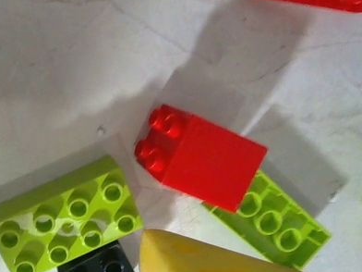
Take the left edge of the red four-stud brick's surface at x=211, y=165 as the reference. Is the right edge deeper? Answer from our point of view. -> Yes.
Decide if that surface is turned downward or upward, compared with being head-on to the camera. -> Downward.
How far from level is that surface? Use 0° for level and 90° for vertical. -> 3 degrees.
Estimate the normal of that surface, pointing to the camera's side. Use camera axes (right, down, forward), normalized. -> [0.38, 0.23, -0.90]
